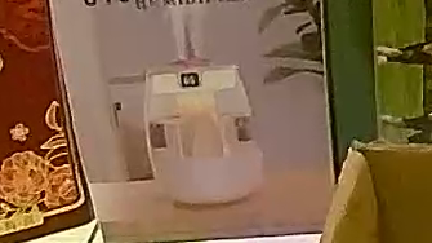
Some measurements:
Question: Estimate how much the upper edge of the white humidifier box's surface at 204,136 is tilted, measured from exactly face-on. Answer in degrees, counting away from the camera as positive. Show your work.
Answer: Normal (right, down, forward): [-0.12, 0.51, -0.85]
Result: -32

